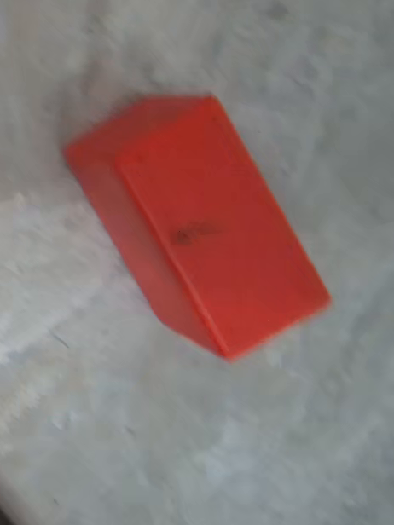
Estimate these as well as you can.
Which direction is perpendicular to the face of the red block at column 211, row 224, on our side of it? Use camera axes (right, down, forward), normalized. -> x=0.52, y=0.23, z=-0.82
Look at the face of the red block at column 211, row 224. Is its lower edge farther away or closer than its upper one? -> Farther away.
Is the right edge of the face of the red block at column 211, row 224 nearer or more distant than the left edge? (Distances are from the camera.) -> More distant.
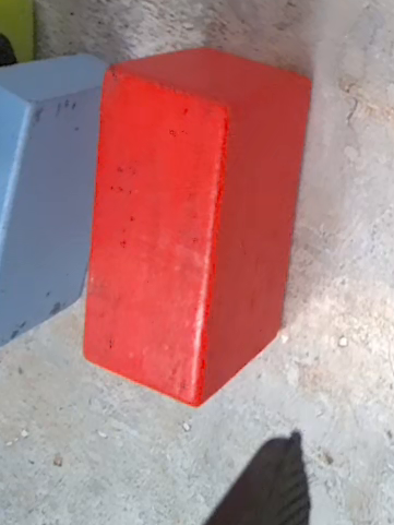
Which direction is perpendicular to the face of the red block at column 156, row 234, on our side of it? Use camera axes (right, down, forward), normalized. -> x=-0.62, y=0.34, z=-0.71
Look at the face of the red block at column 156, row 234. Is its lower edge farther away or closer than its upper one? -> Farther away.
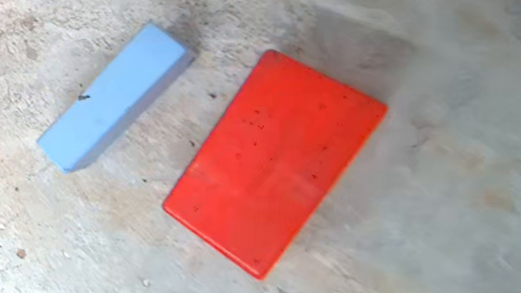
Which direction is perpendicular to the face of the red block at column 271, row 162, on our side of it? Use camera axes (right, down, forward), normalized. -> x=-0.09, y=0.03, z=-1.00
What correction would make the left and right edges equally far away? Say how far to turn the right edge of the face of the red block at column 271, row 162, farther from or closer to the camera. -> Turn it farther from the camera by 4 degrees.
